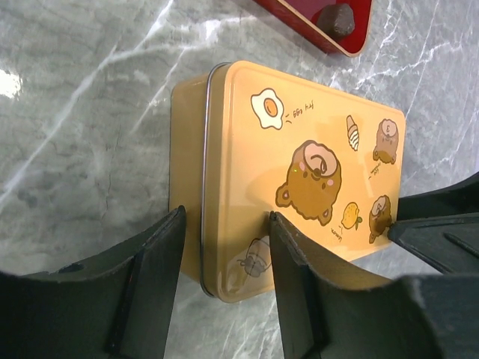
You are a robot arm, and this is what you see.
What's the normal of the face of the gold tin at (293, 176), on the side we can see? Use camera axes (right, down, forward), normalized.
[0.62, 0.09, -0.78]
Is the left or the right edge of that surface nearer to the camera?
Left.
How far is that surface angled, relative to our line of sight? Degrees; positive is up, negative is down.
-7
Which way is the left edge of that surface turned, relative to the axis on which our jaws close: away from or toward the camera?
Toward.
